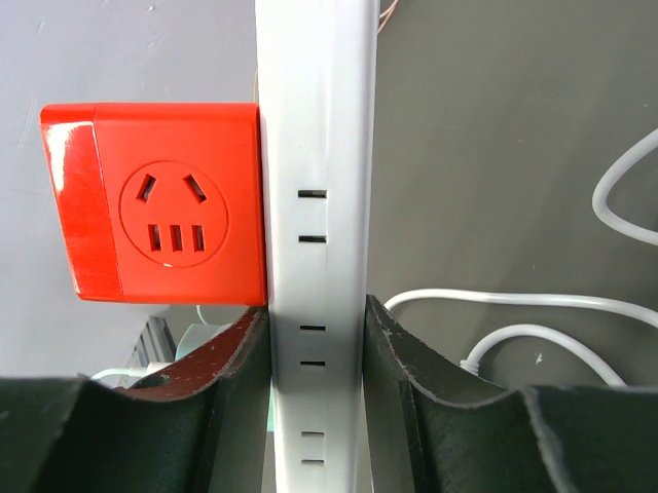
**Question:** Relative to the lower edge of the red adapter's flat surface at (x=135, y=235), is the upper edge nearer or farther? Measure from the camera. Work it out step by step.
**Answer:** Normal (right, down, forward): x=-0.03, y=0.30, z=-0.95
Result: Nearer.

